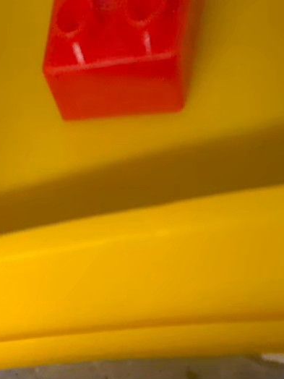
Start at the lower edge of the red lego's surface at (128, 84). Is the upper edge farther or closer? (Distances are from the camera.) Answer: Closer
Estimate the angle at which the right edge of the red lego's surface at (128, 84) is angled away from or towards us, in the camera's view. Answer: 8 deg towards
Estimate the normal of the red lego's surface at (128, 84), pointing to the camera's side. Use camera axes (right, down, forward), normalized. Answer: (-0.09, 0.86, -0.49)
